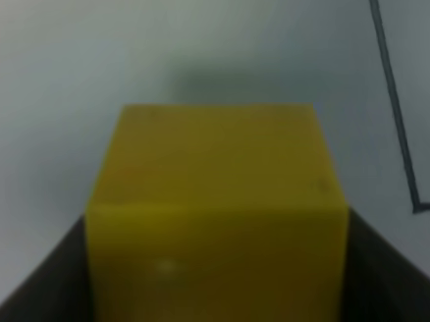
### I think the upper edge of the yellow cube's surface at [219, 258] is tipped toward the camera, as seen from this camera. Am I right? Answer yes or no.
Yes

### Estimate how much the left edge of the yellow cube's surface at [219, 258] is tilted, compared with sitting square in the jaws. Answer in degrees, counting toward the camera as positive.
-3

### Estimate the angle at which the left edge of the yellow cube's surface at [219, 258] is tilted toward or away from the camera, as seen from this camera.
Toward by 2°

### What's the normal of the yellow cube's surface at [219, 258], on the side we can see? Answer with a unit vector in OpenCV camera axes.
(0.02, 0.35, -0.94)

